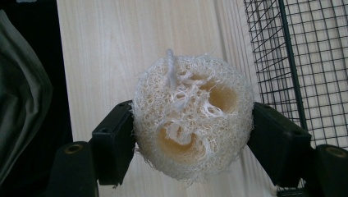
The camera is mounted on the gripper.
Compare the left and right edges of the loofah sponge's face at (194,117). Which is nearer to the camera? The left edge.
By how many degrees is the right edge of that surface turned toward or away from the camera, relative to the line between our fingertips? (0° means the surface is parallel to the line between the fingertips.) Away from the camera by 4 degrees.
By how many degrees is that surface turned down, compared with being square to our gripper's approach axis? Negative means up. -14
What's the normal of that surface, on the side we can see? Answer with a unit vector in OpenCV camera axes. (0.08, 0.06, -0.99)
